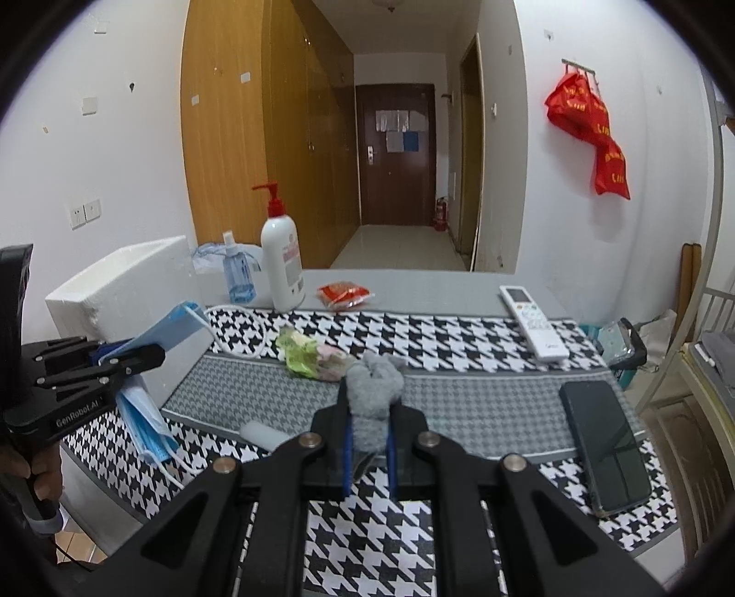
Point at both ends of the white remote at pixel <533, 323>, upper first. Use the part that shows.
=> <505, 282> and <559, 365>
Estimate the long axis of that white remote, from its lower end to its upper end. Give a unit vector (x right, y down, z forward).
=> [0.09, -0.48, 0.87]
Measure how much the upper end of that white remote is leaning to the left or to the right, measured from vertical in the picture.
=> Left by 33 degrees
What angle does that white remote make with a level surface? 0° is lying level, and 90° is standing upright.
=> 0 degrees
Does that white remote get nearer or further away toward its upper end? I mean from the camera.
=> Further away
